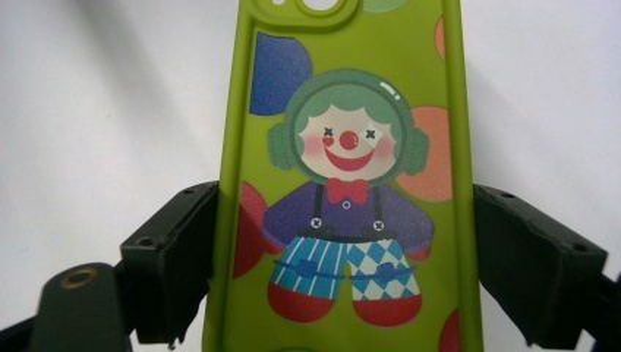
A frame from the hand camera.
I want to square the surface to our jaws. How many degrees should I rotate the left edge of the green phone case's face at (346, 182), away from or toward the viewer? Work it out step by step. Normal (right, down, forward): (-0.03, -0.20, -0.98)
Line between the fingertips: (1.00, 0.01, 0.01)
Result: Turn it toward the viewer by 2 degrees
